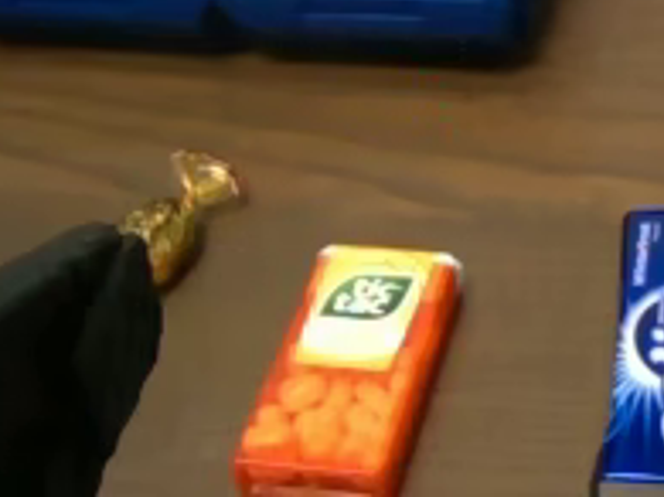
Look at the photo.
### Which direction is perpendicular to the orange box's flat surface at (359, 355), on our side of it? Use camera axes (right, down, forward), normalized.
[-0.18, -0.67, -0.72]

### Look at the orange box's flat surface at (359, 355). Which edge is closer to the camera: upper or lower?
lower

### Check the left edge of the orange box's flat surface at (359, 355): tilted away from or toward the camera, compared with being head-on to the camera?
away

